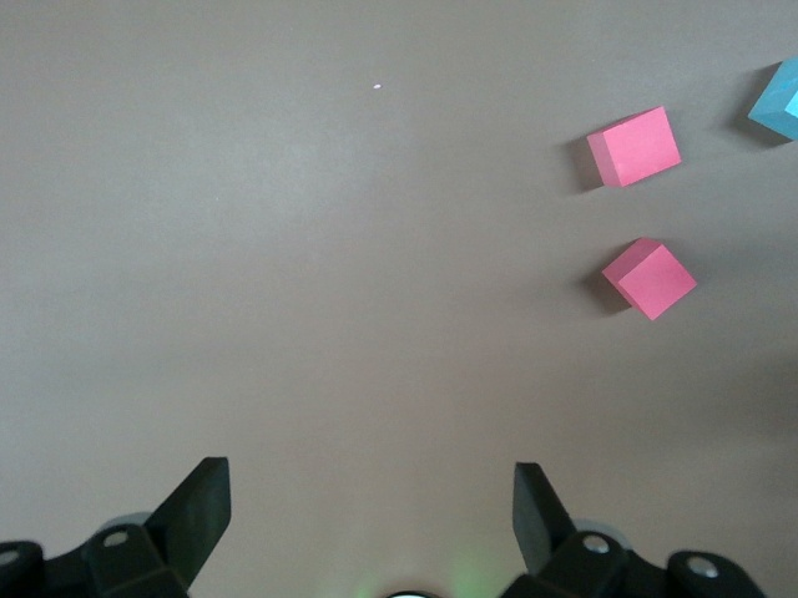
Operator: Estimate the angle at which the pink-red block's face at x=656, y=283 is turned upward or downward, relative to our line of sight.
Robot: Down by 12°
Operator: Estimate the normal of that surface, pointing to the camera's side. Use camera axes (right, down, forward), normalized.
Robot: [-0.11, 0.22, -0.97]
